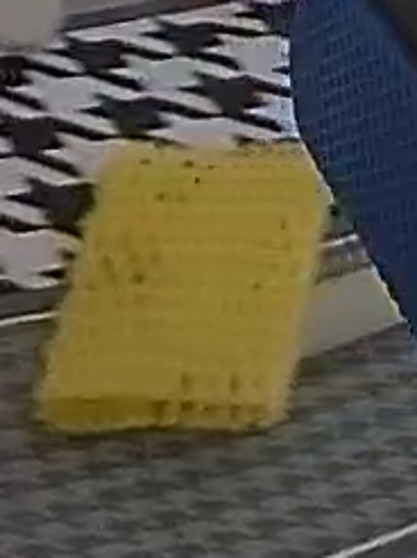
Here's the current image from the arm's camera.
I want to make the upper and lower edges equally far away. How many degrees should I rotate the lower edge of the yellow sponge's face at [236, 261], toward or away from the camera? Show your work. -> Normal (right, down, forward): x=-0.06, y=-0.72, z=-0.69
Result: Turn it 47° away from the camera
